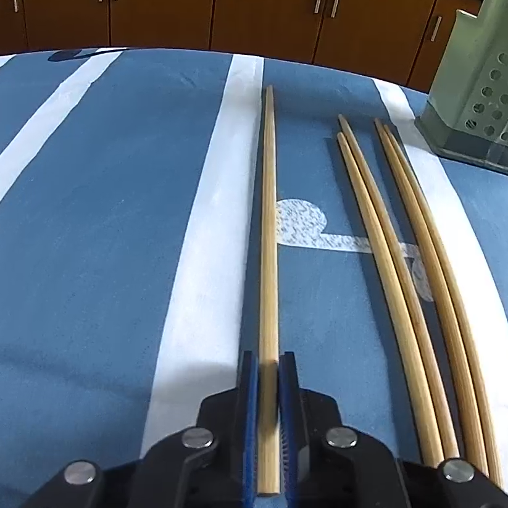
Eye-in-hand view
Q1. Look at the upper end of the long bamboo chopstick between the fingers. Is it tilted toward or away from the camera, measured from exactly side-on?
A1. Away

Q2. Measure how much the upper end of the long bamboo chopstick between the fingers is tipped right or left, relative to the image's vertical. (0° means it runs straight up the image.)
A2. 0°

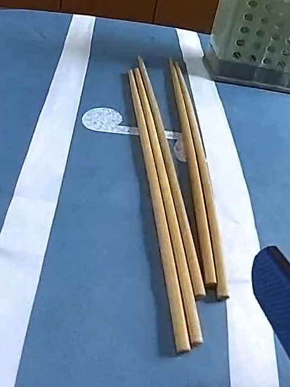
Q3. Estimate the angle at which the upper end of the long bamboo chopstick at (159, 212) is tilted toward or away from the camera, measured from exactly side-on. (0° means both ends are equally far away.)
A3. Away by 46°

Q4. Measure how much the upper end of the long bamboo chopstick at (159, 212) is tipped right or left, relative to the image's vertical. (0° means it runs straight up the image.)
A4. Left by 11°

